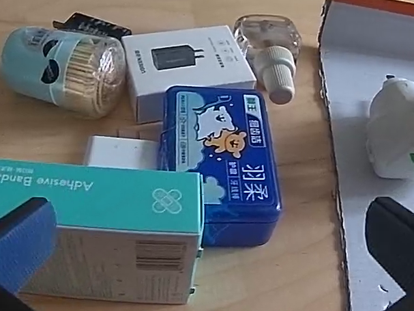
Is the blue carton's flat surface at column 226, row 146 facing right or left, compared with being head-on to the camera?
Right
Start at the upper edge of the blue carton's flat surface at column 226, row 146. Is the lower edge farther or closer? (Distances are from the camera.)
Closer
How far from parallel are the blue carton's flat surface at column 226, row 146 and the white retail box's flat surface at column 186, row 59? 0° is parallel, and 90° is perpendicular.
1 degree
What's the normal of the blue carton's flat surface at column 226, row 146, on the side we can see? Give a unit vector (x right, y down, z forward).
[0.09, -0.64, -0.77]
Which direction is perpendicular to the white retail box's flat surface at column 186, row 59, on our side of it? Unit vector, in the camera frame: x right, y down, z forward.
[0.09, -0.62, -0.78]
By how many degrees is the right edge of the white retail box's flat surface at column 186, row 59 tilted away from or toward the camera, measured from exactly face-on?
6 degrees away from the camera
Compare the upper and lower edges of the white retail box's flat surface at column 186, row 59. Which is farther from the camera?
The upper edge
